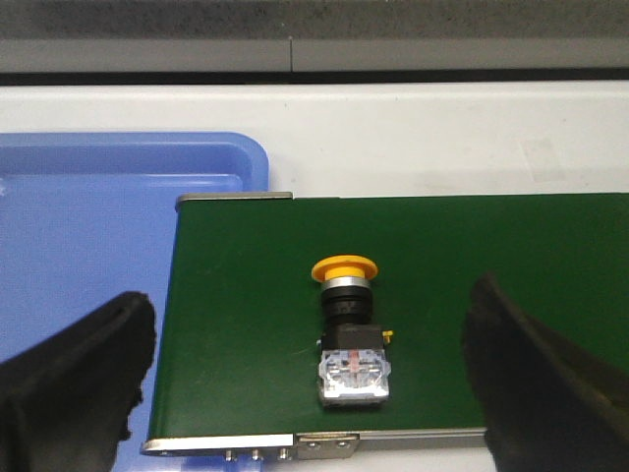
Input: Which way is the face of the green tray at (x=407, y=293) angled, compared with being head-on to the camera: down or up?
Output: Up.
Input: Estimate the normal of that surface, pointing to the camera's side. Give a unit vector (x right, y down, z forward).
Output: (0.00, -0.49, -0.87)
